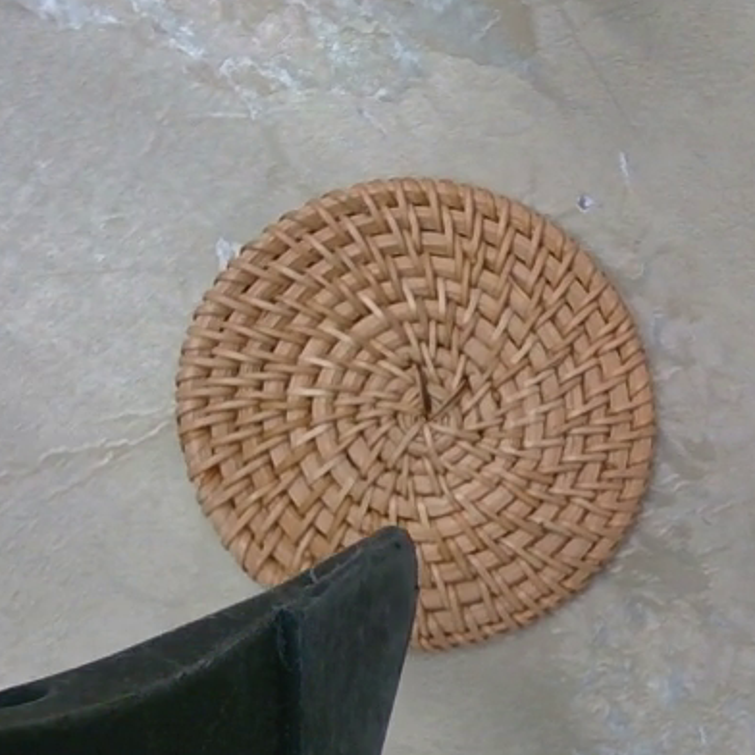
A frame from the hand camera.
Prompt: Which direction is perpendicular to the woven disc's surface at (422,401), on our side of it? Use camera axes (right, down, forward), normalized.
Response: x=-0.07, y=-0.09, z=-0.99

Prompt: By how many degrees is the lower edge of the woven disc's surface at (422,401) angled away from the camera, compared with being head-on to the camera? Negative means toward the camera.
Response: -4

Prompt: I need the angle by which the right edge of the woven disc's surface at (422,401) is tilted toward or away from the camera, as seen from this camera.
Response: Toward by 1 deg.

